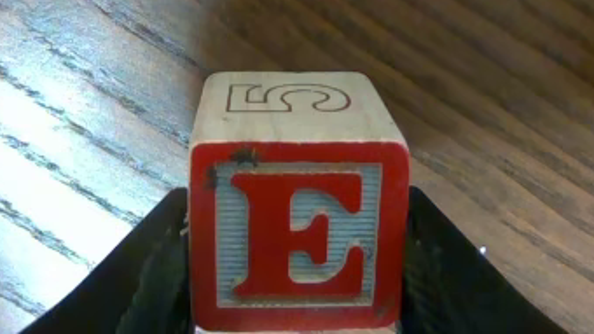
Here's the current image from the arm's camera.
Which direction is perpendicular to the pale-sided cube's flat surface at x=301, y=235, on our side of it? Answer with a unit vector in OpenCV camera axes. [0.05, 0.41, -0.91]
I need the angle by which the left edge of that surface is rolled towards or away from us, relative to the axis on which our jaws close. 2° towards us.
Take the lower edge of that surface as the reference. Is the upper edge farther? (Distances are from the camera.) No.
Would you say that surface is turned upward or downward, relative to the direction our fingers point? Upward.
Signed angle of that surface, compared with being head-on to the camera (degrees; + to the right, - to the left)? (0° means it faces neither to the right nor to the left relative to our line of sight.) 4
